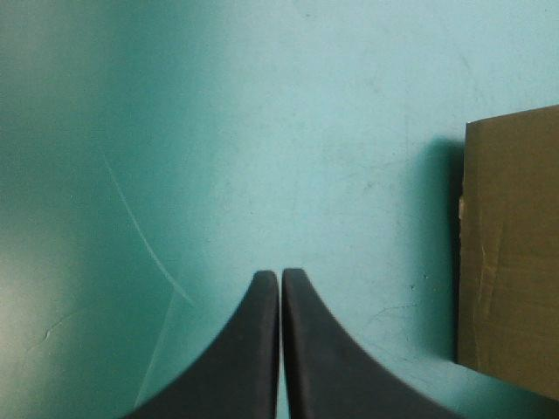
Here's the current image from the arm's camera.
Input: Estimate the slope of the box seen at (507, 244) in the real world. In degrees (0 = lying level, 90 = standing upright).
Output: 9 deg
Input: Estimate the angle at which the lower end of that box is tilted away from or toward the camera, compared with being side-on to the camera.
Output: away from the camera by 3 deg
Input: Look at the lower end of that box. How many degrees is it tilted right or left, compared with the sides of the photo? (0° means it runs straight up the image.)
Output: left by 2 deg
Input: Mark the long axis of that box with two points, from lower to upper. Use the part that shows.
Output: (501, 388) and (513, 108)
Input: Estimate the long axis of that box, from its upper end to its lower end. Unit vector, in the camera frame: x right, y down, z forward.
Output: x=-0.06, y=1.00, z=0.00
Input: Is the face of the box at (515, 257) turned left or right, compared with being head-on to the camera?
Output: left
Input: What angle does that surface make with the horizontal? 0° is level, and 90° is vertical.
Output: 82 deg
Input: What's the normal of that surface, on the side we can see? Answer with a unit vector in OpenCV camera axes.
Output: x=-0.93, y=-0.06, z=-0.37
